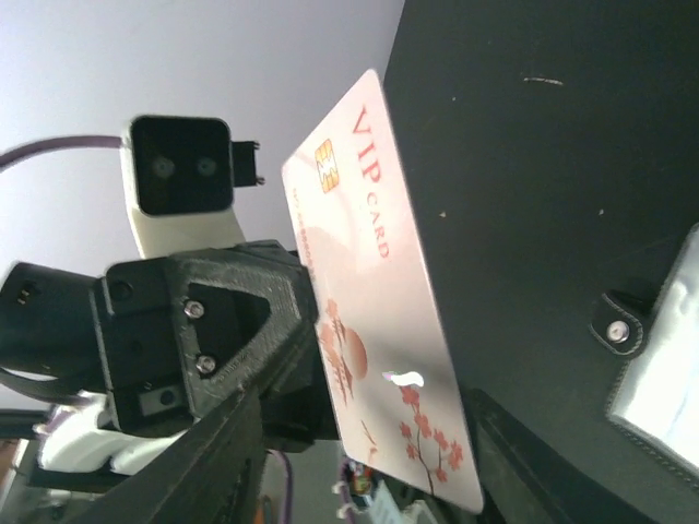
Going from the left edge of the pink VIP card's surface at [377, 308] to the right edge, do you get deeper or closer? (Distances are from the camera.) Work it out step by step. Normal (right, down, forward): (-0.85, 0.15, -0.51)
Result: Closer
